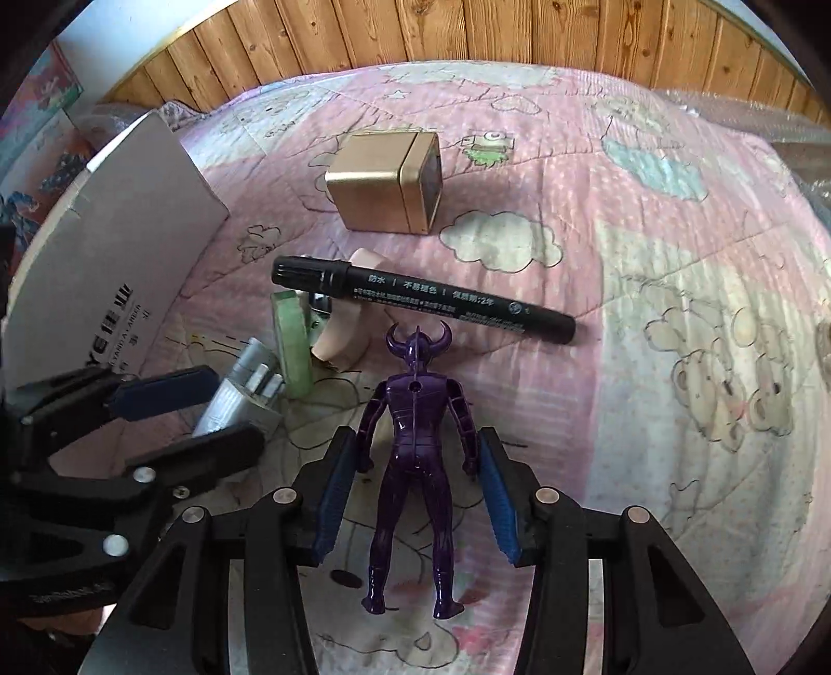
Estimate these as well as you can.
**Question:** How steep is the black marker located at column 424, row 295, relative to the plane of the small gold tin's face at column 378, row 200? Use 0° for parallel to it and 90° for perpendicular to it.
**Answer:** 4°.

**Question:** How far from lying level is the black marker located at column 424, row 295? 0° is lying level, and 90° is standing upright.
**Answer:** 15°.

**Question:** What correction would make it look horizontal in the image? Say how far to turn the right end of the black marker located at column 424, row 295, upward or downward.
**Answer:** Turn it up by 12°.

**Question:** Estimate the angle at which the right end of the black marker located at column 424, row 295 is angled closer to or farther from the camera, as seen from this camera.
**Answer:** Farther by 2°.

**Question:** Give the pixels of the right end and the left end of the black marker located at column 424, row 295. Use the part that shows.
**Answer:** column 574, row 332 and column 272, row 268

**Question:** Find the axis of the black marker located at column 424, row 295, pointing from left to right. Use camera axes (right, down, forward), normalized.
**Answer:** (0.98, 0.20, 0.03)

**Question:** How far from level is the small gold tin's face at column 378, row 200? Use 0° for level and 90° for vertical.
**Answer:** 88°.

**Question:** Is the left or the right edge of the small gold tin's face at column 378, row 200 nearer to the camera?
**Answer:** Right.

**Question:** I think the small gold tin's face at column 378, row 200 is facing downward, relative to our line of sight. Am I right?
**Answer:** Yes.

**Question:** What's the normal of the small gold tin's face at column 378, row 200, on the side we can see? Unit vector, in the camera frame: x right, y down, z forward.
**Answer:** (-0.25, 0.88, -0.41)

